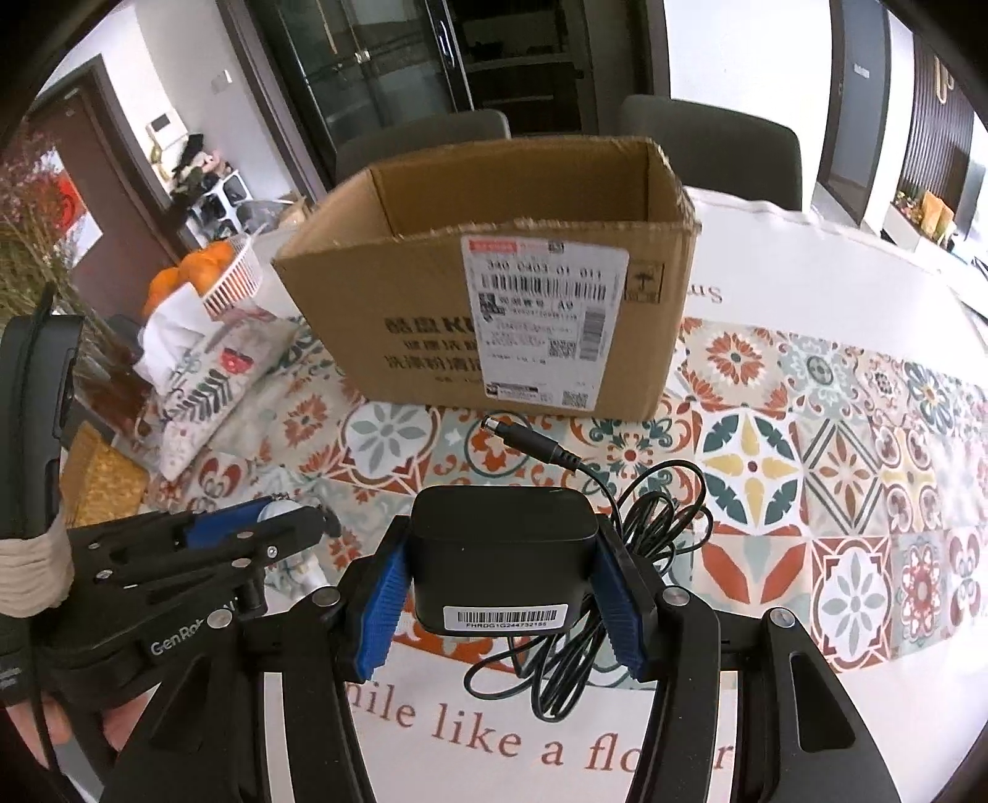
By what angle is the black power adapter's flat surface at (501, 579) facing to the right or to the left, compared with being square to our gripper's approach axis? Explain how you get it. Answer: Normal (right, down, forward): [-0.02, 0.11, -0.99]
Fingers: [0.01, -0.20, 0.98]
Result: 0 degrees.
